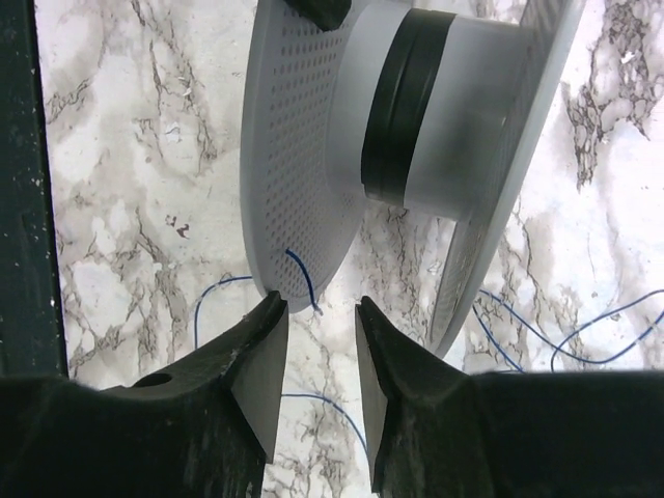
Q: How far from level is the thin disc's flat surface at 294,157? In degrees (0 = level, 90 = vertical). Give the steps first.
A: Normal (right, down, forward): [0.92, 0.28, -0.28]
Up: [0.00, 0.16, -0.99]
Result: 71 degrees
